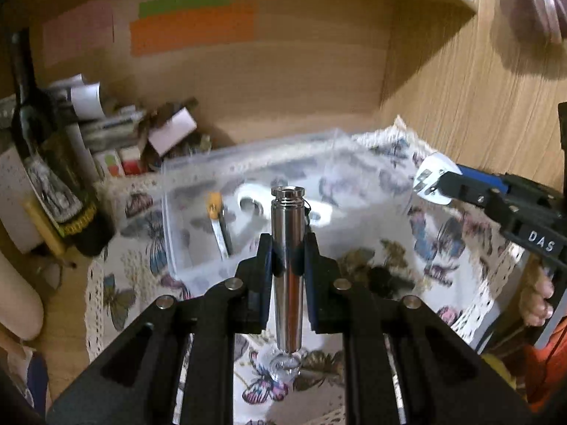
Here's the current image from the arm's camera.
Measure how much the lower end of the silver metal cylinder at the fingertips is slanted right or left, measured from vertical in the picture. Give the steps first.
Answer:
Ends: lower (289, 353); upper (287, 186)
Result: 1 degree right
